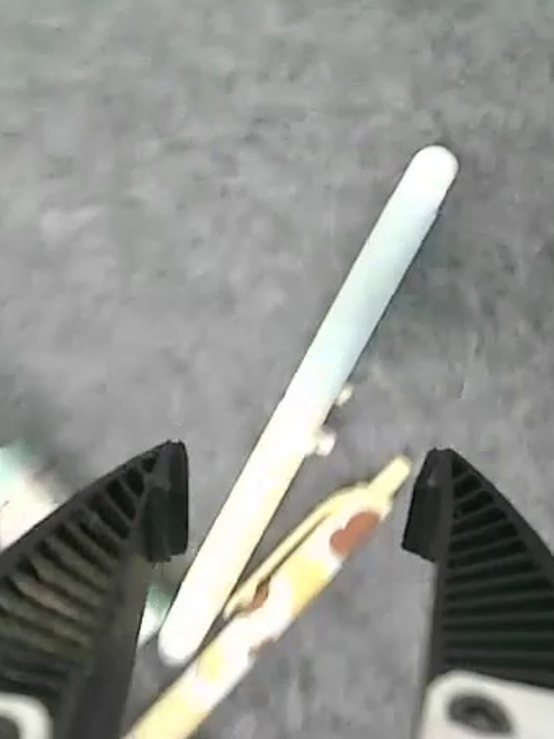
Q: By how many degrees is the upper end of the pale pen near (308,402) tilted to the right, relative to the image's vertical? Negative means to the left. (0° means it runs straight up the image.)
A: 28
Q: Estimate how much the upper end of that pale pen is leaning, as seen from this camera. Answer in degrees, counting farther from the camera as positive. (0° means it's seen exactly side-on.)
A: 2
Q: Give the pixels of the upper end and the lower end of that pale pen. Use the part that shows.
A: (445,148) and (167,663)
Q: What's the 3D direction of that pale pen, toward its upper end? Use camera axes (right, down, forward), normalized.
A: (0.48, -0.88, 0.06)
